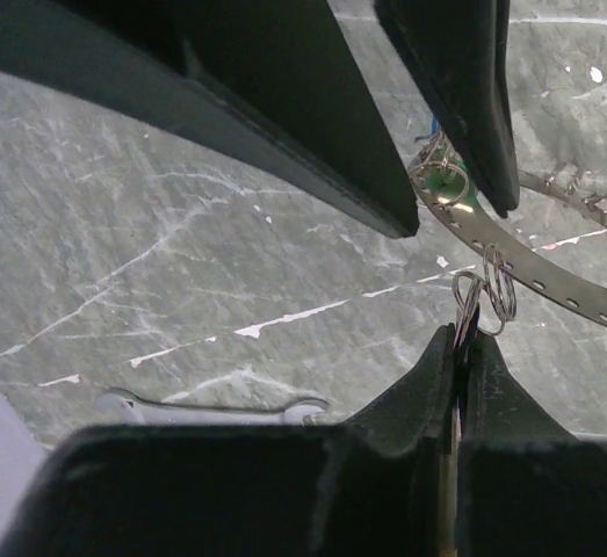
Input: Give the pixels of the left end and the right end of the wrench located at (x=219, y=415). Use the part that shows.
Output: (x=92, y=411) and (x=326, y=418)
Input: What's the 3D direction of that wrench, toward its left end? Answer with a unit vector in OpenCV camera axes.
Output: (-0.83, 0.04, 0.55)
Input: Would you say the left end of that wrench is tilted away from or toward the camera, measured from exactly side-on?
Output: Away.
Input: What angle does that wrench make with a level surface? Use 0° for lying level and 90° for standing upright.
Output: 0 deg.
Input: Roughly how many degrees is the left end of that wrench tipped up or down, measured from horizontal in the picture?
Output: Up by 2 deg.
